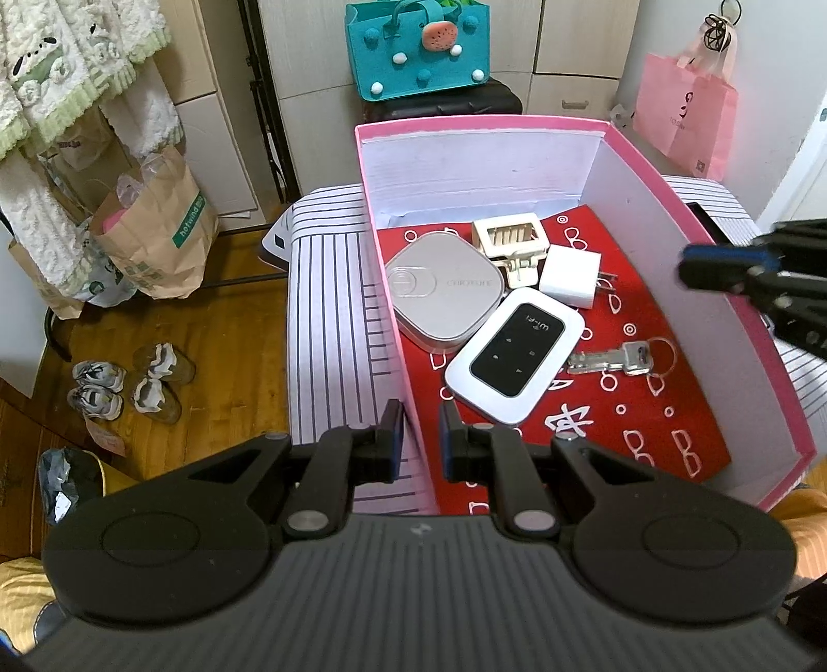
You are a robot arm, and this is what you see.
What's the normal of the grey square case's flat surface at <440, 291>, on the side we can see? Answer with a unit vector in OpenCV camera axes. x=0.03, y=-0.37, z=-0.93
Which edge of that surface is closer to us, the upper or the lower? Lower.
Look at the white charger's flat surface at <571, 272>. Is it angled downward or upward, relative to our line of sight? Up.
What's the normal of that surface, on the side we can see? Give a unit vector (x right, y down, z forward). x=-0.23, y=-0.46, z=-0.86
